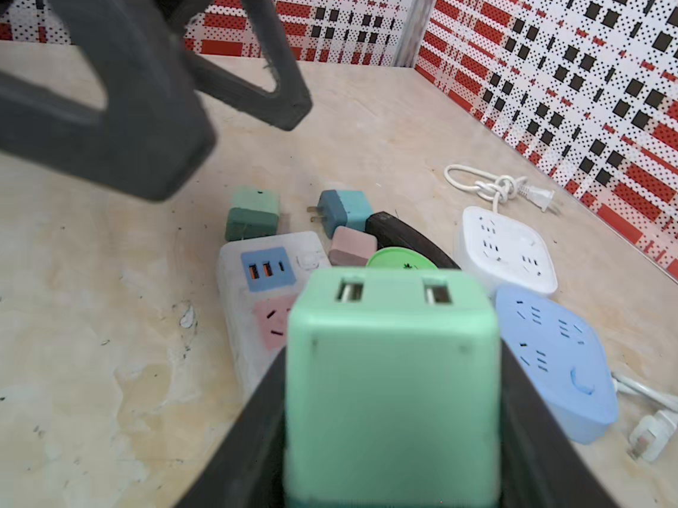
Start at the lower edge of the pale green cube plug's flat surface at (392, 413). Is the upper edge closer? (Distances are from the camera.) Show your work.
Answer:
Normal (right, down, forward): (-0.10, 0.19, -0.98)
Result: Yes
